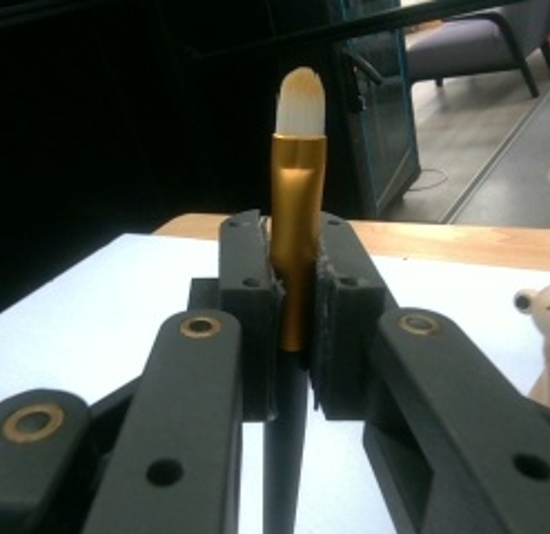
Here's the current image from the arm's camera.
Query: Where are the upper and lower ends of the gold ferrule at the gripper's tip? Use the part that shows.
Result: [298, 134] and [296, 350]
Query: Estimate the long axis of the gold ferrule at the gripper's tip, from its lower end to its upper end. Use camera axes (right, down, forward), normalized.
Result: x=0.00, y=-0.99, z=-0.13
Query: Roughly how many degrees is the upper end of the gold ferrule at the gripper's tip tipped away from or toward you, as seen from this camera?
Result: 5° toward me.
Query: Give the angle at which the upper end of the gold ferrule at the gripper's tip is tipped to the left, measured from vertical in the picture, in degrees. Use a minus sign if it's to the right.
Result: 0
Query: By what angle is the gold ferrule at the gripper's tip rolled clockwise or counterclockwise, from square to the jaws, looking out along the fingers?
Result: 1° counterclockwise.
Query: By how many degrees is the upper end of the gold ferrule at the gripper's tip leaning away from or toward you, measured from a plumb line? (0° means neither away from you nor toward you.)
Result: 21° away from me.
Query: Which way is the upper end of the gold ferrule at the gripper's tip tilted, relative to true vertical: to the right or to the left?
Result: To the right.
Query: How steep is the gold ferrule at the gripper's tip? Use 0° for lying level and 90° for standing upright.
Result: 65°.
